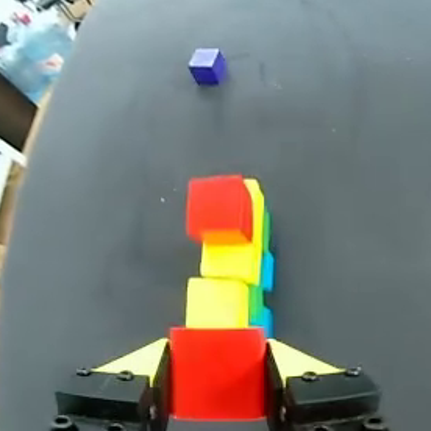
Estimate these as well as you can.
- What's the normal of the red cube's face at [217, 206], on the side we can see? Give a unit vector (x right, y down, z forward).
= [-0.27, -0.28, -0.92]
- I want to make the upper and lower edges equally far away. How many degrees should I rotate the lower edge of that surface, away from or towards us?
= Turn it 19° away from us.
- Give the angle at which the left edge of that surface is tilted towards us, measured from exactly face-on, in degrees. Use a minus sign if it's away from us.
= -16
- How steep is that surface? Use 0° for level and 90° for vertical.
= 4°.
